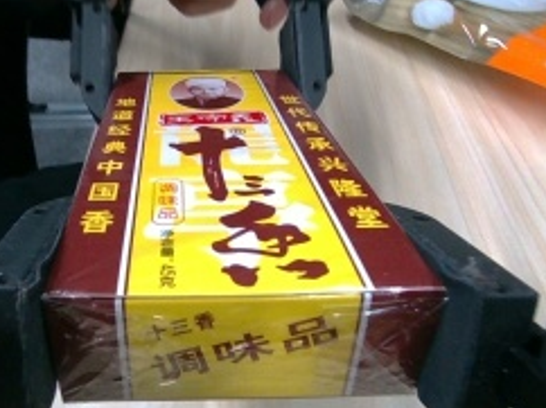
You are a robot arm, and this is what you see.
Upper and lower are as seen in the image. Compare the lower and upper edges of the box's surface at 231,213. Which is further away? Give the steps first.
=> Normal (right, down, forward): (0.10, -0.83, -0.55)
Result: The upper edge
